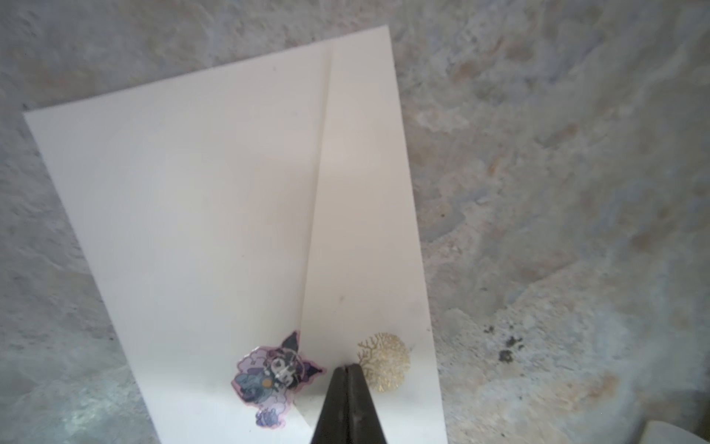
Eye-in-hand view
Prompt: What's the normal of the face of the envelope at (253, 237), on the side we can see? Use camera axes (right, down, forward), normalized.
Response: x=0.08, y=0.13, z=-0.99

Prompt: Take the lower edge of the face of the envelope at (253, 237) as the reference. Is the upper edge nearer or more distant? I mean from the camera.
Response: nearer

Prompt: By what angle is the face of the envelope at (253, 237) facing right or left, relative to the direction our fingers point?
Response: 1 degree right

